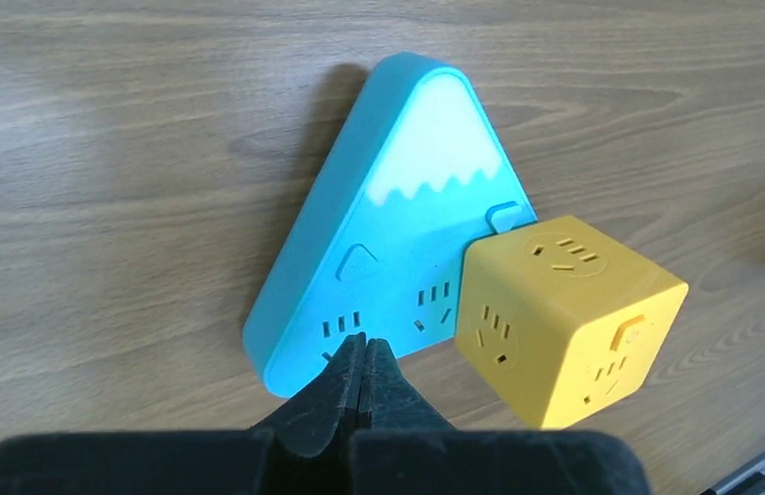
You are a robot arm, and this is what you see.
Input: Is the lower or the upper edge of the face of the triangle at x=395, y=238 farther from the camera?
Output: Lower.
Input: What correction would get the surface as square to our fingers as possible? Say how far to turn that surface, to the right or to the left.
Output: Turn it left by 29 degrees.
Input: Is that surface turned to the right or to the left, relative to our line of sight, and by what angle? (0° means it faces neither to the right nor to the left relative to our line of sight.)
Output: Right by 32 degrees.
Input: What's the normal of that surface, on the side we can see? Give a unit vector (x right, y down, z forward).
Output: [0.46, 0.40, -0.79]
